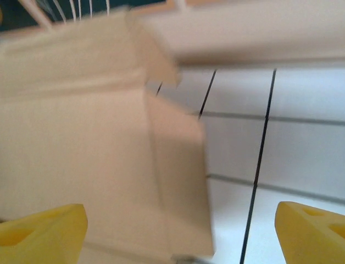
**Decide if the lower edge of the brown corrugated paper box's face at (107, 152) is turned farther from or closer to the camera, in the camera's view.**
farther from the camera

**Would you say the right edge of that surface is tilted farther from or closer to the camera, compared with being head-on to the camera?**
closer to the camera

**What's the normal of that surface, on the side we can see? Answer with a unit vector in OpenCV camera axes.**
[-0.38, 0.26, -0.89]

